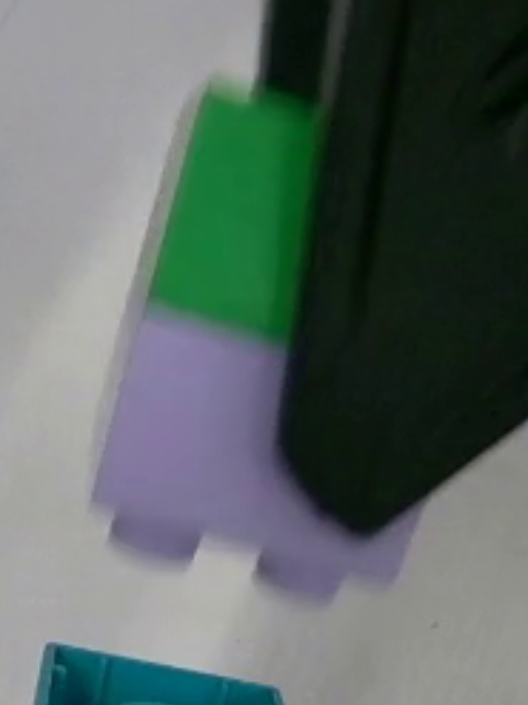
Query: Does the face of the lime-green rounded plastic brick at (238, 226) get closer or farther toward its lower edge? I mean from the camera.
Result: Closer
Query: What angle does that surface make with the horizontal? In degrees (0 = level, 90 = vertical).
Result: 20 deg
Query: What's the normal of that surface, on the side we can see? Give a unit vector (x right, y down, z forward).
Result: (0.04, -0.09, -1.00)
